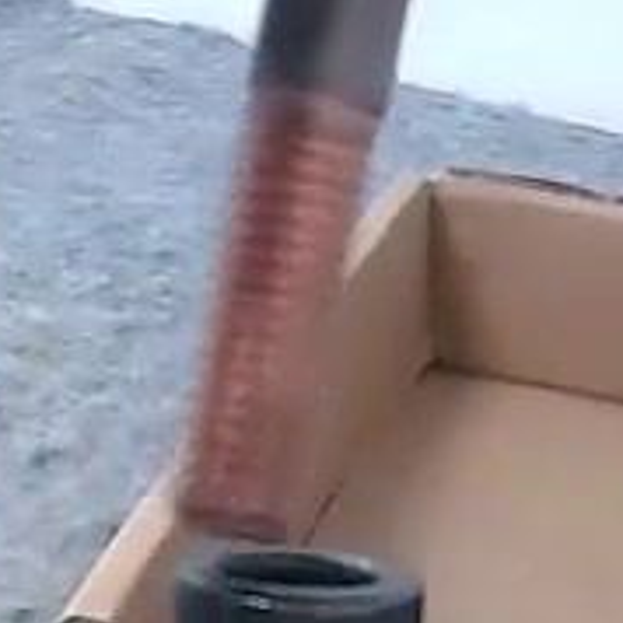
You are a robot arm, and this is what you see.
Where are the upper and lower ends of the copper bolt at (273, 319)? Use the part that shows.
(320, 96) and (227, 539)
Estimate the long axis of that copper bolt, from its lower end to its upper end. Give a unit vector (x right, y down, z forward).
[0.21, -0.98, -0.05]
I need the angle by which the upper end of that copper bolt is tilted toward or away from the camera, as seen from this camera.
Toward the camera by 4 degrees
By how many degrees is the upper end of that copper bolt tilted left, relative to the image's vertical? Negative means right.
-12
